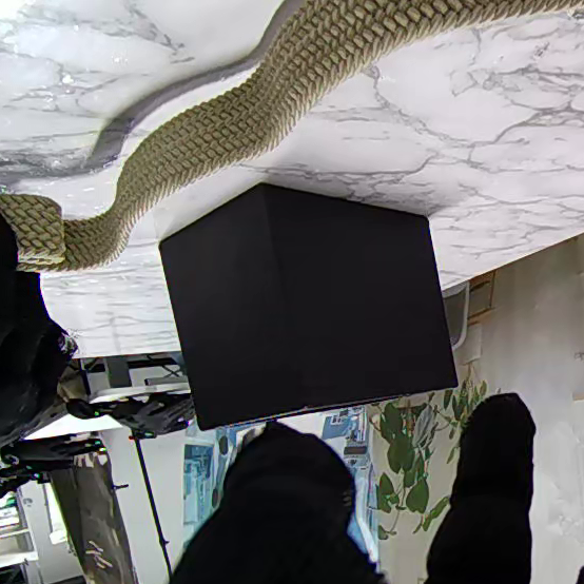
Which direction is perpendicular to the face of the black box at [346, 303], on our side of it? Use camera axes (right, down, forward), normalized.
x=0.50, y=-0.21, z=-0.84
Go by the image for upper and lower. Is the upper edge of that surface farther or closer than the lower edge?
Farther
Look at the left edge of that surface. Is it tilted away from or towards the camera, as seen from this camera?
Towards the camera
